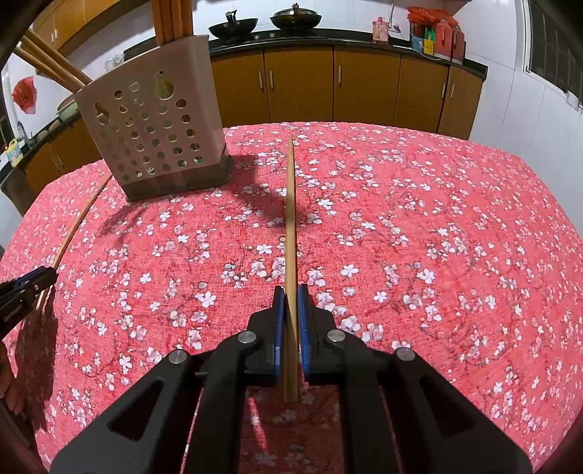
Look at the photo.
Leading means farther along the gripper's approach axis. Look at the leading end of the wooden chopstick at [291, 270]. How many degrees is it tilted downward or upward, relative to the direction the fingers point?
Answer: up by 35°
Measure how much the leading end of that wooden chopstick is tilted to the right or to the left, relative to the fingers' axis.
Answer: 0°
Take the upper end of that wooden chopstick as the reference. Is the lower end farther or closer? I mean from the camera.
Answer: closer
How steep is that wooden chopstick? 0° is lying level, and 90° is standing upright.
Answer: 0°
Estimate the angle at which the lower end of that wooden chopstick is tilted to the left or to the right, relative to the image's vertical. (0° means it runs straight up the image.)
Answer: 0°
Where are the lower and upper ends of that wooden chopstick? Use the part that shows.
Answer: [292, 401] and [290, 136]
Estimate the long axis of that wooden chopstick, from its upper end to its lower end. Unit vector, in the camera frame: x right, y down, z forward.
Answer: x=0.01, y=0.76, z=-0.65
